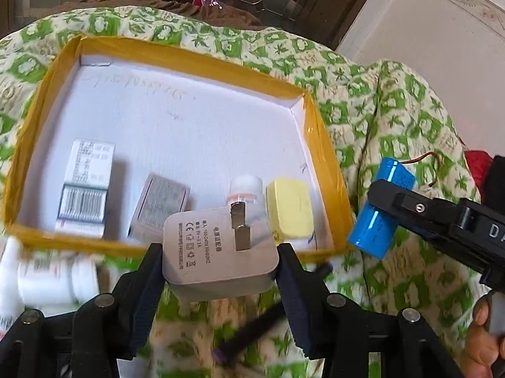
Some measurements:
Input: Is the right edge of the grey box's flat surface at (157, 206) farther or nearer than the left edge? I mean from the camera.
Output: farther
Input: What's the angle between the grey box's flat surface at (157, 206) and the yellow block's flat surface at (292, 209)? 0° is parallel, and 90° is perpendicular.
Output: 3°
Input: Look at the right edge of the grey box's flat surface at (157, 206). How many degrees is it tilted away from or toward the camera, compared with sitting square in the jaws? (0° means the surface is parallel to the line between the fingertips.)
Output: 22° away
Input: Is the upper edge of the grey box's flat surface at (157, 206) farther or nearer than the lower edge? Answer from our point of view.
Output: farther
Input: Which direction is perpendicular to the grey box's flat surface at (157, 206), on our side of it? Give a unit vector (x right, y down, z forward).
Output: [0.48, -0.44, -0.76]
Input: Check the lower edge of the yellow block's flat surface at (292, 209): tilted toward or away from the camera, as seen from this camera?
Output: toward
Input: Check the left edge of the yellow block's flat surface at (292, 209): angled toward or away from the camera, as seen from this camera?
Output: toward
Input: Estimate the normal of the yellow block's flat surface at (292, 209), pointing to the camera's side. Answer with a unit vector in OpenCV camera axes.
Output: [0.46, -0.41, -0.79]
